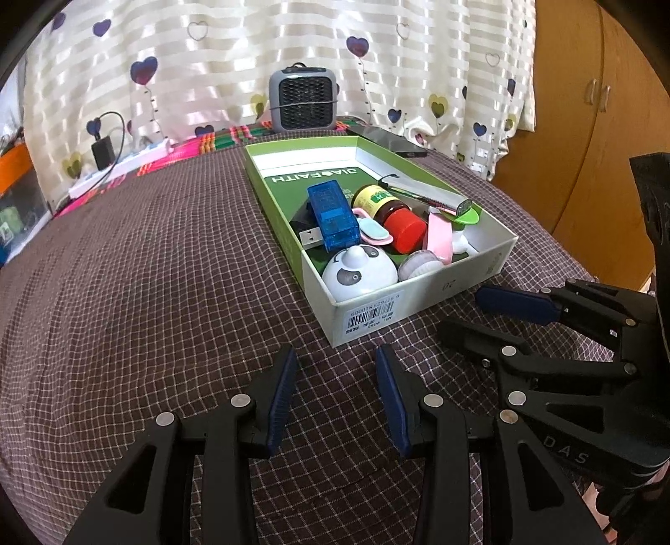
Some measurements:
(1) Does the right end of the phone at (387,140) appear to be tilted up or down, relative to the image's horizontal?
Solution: Down.
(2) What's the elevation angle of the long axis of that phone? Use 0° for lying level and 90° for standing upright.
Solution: 1°.
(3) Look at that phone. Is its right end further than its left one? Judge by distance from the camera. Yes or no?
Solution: No.
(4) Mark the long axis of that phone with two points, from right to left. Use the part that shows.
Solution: (426,157) and (347,125)
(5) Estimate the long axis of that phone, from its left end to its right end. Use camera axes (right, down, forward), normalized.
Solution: x=0.56, y=0.60, z=-0.57
